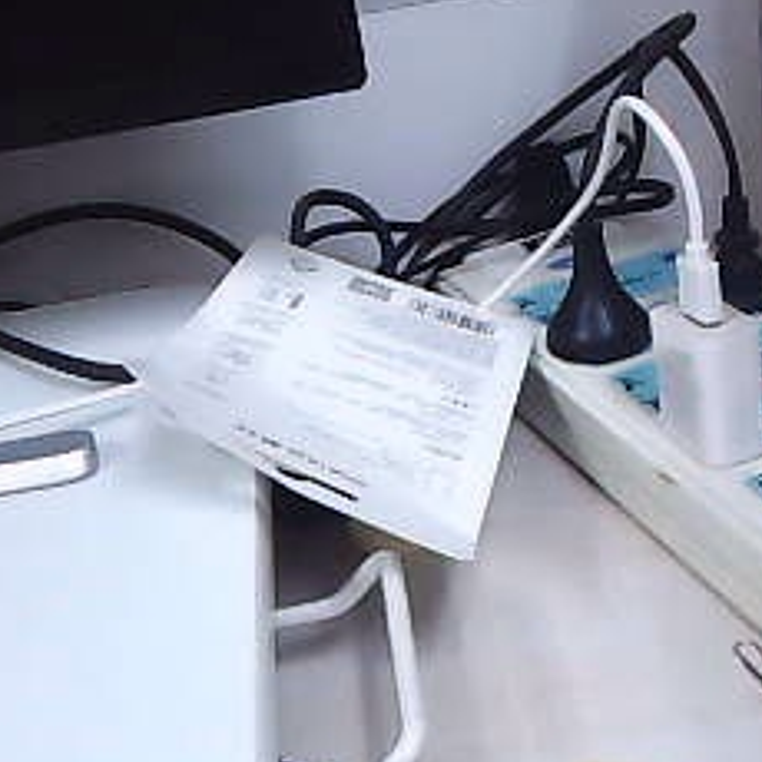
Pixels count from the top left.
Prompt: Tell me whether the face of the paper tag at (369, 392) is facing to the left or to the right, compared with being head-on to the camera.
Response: Right.

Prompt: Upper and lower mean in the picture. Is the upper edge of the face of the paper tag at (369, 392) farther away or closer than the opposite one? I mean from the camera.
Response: Farther away.

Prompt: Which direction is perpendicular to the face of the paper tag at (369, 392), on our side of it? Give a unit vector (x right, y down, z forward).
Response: [0.28, -0.85, -0.44]

